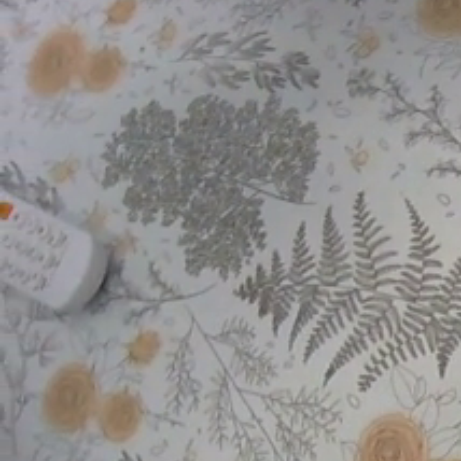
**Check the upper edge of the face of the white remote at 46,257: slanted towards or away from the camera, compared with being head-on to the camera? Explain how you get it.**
Normal (right, down, forward): [-0.67, -0.33, -0.66]
Result: away

